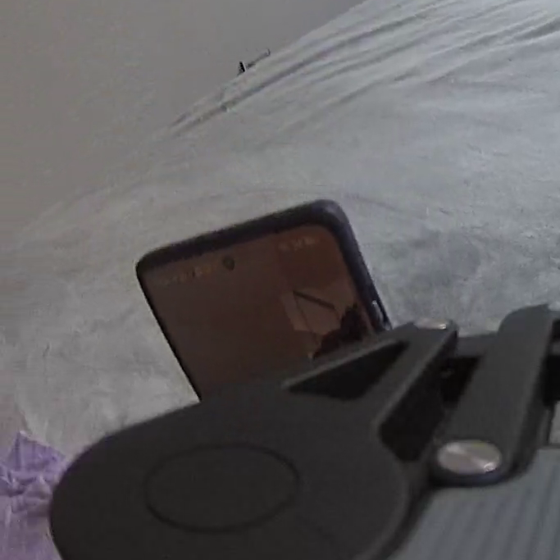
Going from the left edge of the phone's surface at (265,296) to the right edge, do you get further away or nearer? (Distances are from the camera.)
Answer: Nearer.
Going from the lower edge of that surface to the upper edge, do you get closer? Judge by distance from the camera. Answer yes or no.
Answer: Yes.
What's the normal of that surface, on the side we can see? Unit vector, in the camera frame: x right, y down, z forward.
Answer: [-0.30, 0.37, -0.88]
